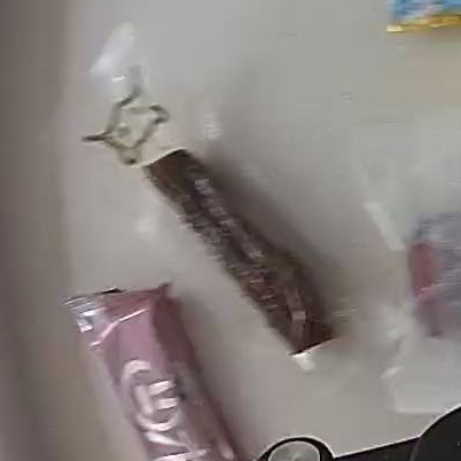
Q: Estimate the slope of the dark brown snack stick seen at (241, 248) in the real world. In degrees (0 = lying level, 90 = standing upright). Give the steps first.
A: Ends: lower (328, 340); upper (161, 150)
Axis, upper to lower (right, down, forward): x=0.65, y=0.70, z=-0.29
Up: x=-0.50, y=0.08, z=-0.86
Result: 1 deg
